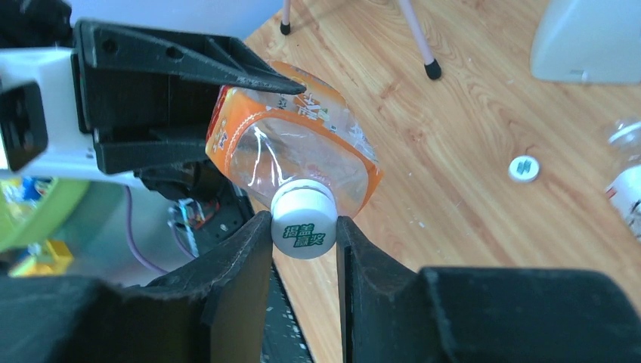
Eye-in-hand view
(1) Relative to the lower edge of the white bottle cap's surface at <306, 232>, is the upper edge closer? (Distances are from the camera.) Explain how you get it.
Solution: Normal (right, down, forward): [0.05, 0.54, -0.84]
Result: Yes.
